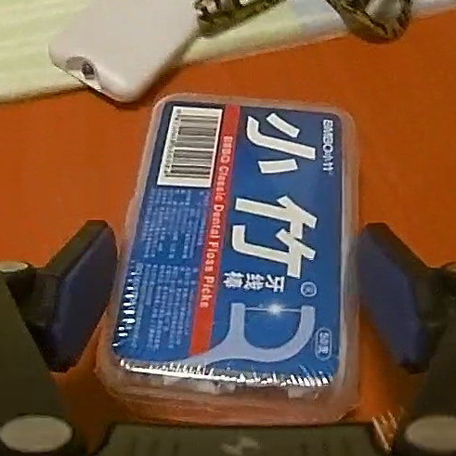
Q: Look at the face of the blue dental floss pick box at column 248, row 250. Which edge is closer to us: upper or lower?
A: The lower edge
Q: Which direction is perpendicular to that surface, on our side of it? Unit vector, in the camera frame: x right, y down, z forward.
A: x=0.00, y=-0.49, z=-0.87
